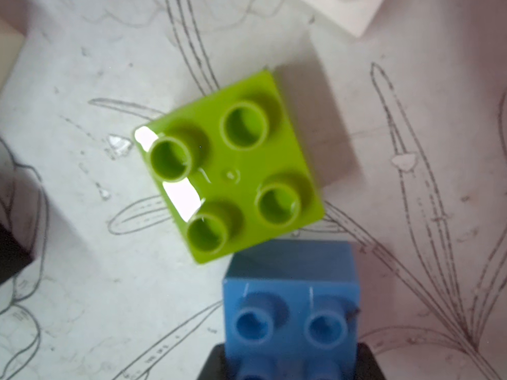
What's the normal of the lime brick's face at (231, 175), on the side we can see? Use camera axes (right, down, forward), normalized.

x=-0.15, y=0.31, z=-0.94

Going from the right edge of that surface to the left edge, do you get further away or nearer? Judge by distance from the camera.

Further away.

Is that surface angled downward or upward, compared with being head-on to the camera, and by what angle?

Downward by 16 deg.

